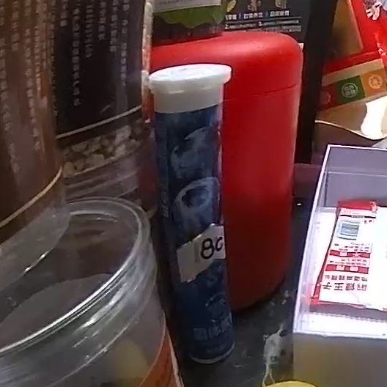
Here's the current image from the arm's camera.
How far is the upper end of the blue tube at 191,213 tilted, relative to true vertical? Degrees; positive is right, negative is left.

1

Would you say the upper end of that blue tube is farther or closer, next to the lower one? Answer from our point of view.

Closer

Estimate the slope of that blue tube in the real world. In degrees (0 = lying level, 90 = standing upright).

88°

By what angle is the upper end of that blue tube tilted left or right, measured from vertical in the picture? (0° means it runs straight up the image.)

Left by 3°

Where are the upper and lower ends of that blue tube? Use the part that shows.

192,63 and 210,364

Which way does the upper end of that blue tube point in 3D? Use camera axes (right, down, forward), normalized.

(-0.09, -0.92, -0.39)

